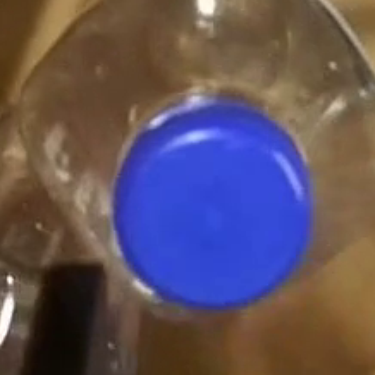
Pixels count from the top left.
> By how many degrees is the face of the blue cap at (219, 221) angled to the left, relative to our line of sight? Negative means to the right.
2
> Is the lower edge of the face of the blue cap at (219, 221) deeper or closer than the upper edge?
Deeper.
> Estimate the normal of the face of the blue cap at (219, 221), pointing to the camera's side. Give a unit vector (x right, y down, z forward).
x=-0.06, y=0.29, z=-0.96
